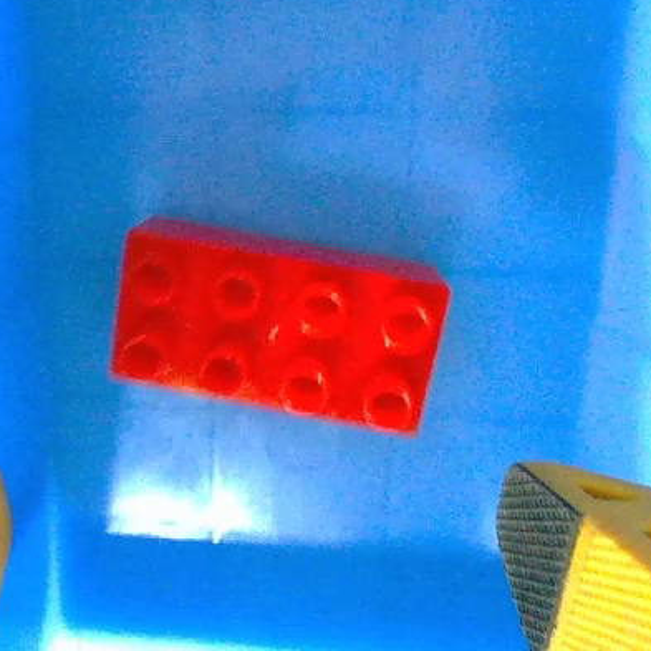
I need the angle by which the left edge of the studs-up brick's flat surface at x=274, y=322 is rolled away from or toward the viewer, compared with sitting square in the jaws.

away by 6°

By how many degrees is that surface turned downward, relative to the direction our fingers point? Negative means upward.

-17

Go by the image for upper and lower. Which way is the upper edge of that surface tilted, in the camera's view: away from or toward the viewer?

toward

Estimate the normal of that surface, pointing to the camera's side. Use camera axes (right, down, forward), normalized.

x=0.01, y=0.27, z=-0.96

